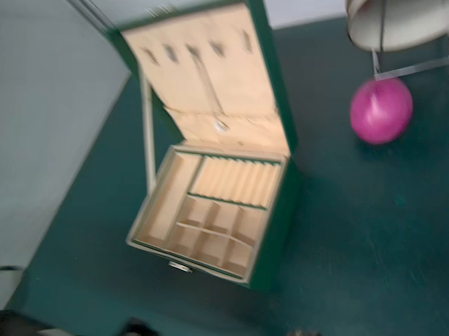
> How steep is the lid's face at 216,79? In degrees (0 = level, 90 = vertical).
71 deg
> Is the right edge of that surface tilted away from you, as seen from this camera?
no
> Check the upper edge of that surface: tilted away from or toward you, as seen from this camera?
toward me
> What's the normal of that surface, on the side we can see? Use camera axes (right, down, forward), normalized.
(-0.52, 0.64, -0.56)
